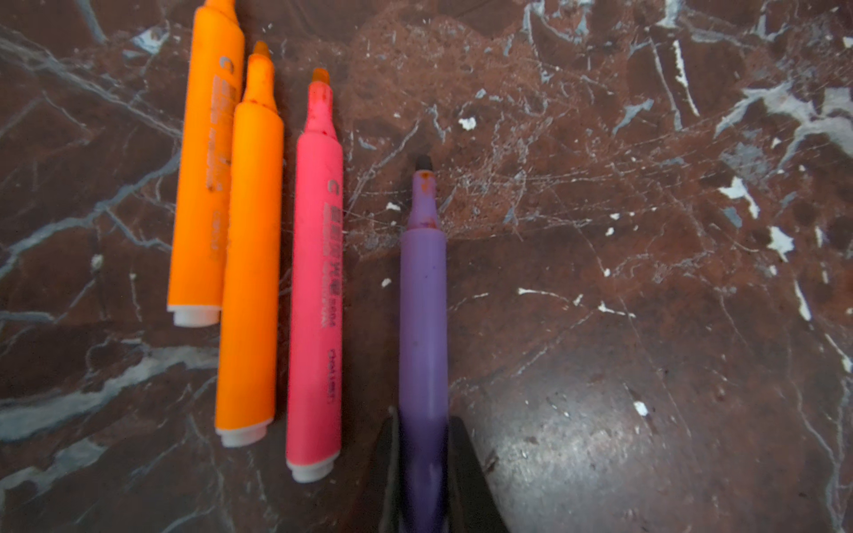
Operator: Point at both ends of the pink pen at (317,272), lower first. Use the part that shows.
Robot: (311,482) and (323,69)
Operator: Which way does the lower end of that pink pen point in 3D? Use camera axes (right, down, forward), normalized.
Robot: (0.02, 0.99, -0.14)
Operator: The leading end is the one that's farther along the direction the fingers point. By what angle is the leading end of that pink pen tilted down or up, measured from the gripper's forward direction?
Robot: Up by 55 deg.
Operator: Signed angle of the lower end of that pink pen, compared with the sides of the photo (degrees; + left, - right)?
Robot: 2
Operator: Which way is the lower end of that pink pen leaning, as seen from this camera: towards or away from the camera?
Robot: Towards the camera.
